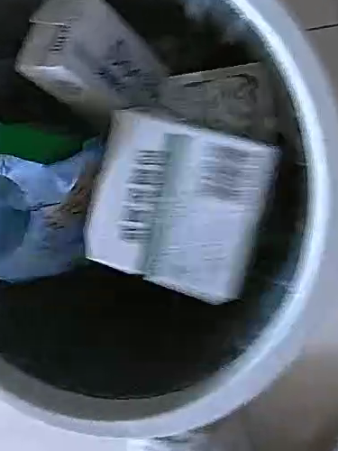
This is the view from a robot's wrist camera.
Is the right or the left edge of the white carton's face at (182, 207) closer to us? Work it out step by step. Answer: Normal (right, down, forward): (-0.22, 0.13, -0.97)
Result: Right
